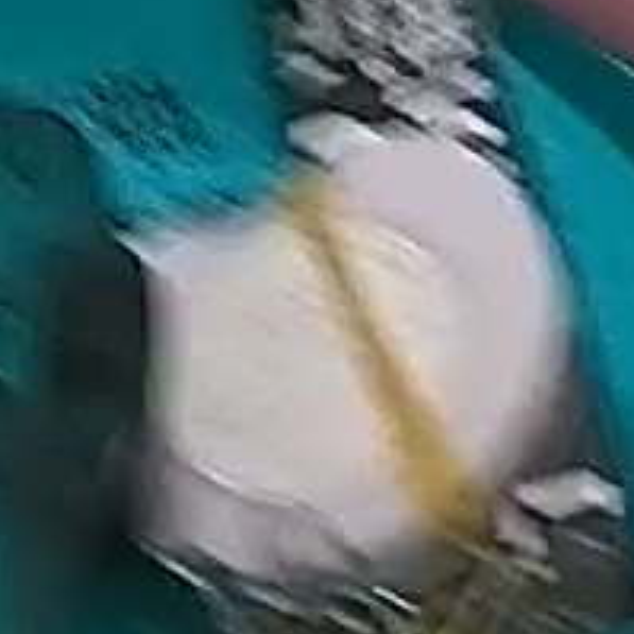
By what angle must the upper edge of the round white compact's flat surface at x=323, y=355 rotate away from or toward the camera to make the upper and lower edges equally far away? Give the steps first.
Normal (right, down, forward): [0.07, -0.52, -0.85]
Result: Turn it 30 degrees toward the camera
